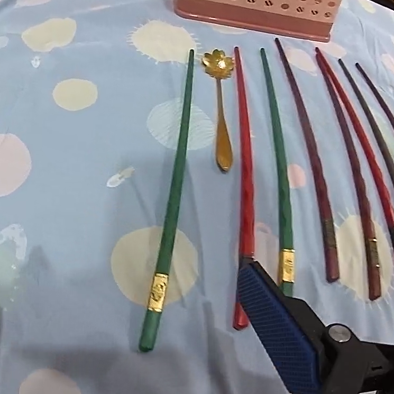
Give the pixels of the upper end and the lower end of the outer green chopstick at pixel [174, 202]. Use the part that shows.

[192, 50] and [144, 353]

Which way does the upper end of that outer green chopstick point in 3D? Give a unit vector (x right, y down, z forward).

x=0.09, y=-0.84, z=0.54

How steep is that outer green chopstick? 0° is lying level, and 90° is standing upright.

1 degree

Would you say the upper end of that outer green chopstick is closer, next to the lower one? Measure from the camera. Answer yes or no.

no

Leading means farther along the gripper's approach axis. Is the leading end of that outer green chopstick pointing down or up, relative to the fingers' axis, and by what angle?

up by 40 degrees

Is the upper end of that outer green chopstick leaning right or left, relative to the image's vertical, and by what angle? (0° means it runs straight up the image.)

right by 9 degrees

